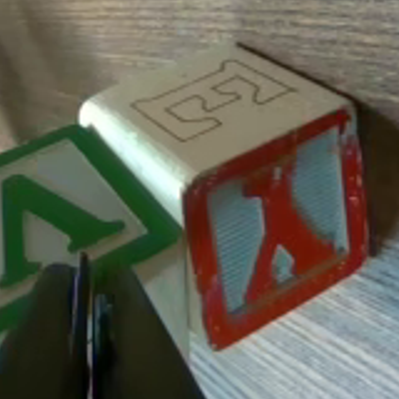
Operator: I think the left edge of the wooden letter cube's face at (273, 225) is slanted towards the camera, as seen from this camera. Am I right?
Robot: yes
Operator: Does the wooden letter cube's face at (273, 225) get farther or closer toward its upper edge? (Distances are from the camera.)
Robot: closer
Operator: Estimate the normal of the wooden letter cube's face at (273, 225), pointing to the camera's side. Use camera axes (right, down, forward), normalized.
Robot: [0.53, 0.42, -0.73]
